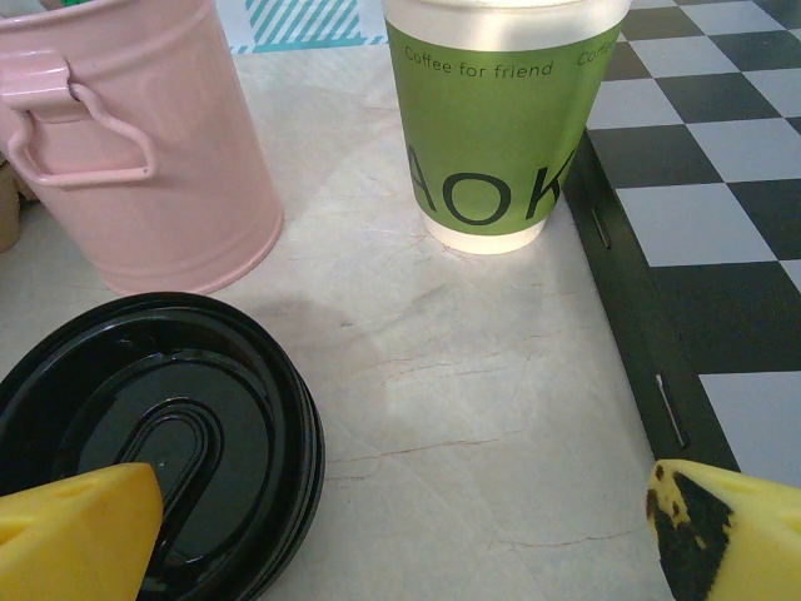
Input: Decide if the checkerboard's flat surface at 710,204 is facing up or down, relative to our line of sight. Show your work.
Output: Normal (right, down, forward): (-0.06, -0.63, -0.77)
Result: up
